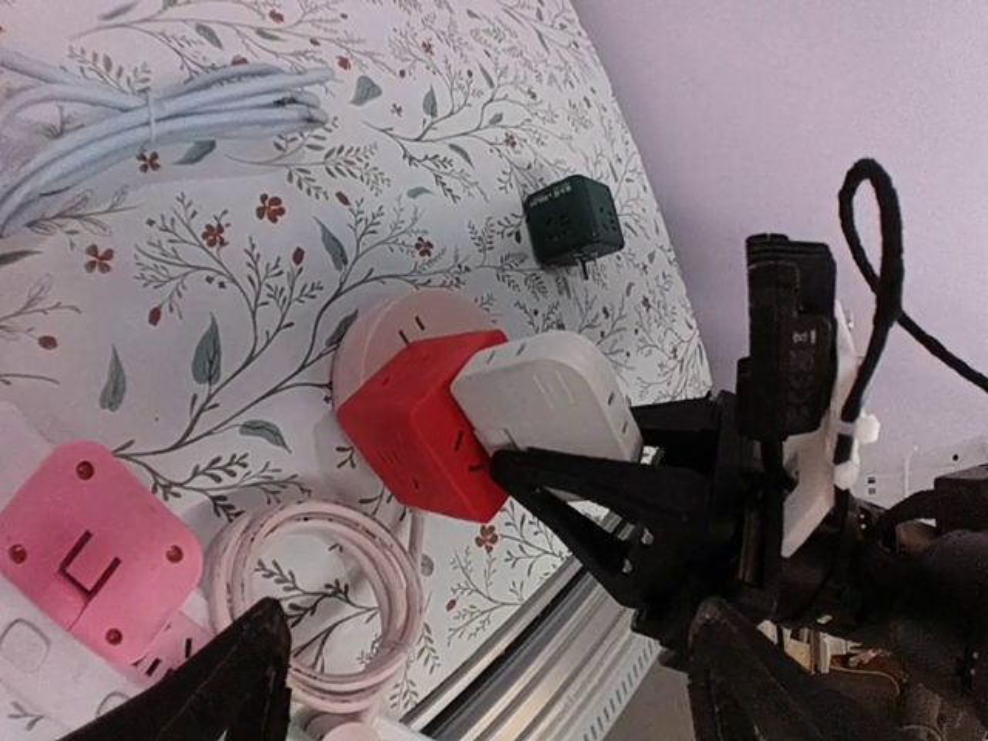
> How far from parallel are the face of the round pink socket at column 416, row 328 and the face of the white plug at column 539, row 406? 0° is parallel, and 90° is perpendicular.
79 degrees
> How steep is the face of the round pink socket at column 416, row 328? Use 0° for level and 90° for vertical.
7 degrees
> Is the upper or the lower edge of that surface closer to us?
Lower
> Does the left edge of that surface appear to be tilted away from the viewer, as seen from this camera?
No
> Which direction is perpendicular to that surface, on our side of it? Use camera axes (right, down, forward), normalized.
(0.66, -0.13, -0.74)
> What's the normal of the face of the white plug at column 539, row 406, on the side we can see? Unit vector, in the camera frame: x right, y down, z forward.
(-0.42, 0.53, -0.74)
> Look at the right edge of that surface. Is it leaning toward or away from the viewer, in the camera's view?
Toward
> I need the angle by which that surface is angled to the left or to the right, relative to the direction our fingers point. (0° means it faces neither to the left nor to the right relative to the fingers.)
26 degrees left
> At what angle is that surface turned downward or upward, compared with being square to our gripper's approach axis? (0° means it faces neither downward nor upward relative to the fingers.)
10 degrees down
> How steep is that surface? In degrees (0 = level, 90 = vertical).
86 degrees
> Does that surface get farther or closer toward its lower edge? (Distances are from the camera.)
Farther
